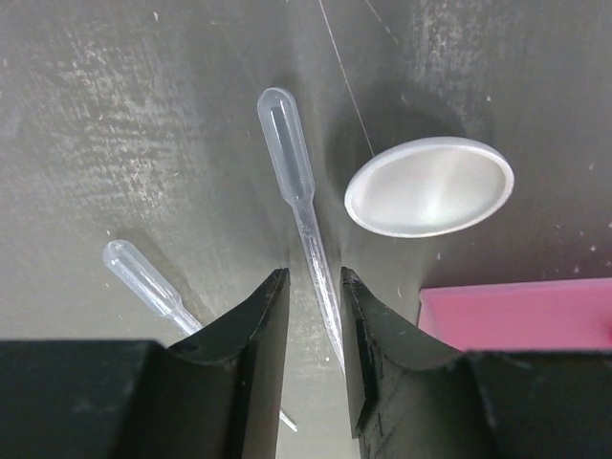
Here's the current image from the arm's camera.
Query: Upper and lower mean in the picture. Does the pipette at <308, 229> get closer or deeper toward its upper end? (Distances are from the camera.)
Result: Closer
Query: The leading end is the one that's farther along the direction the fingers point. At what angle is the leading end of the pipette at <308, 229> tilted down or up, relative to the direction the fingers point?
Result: Up by 74 degrees
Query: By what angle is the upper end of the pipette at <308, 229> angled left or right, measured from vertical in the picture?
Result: Left by 14 degrees
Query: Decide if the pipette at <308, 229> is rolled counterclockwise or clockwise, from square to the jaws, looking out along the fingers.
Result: Counterclockwise
